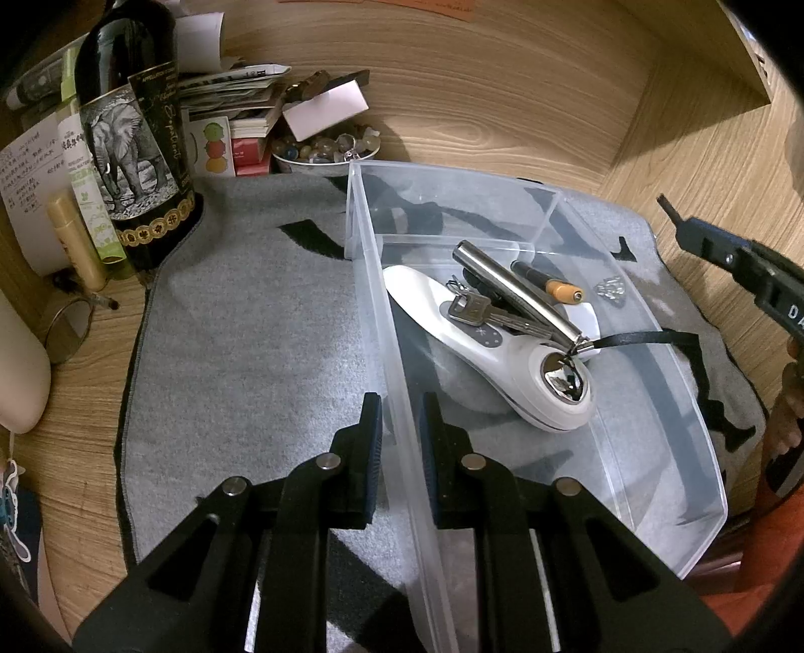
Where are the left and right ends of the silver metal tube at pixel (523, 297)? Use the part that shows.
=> (455, 246) and (587, 351)
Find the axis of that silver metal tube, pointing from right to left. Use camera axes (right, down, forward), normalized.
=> (-0.66, -0.63, 0.42)
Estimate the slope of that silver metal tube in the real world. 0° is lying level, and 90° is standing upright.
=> 6 degrees
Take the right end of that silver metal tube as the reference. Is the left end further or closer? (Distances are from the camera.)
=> further
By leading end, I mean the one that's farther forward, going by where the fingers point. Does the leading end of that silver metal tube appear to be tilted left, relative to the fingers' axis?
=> yes
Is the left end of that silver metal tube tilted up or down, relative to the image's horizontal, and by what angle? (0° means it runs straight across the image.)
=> up by 38 degrees
